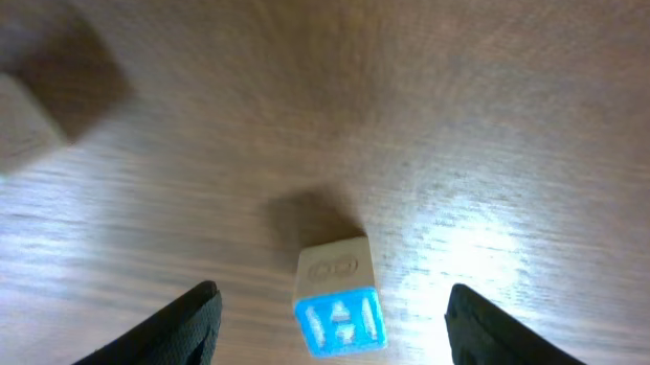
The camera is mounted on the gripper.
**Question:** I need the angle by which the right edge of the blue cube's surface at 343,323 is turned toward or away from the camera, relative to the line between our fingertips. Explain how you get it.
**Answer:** Normal (right, down, forward): x=-0.06, y=0.39, z=-0.92
Line between the fingertips: x=1.00, y=0.01, z=-0.03
Result: 2 degrees toward

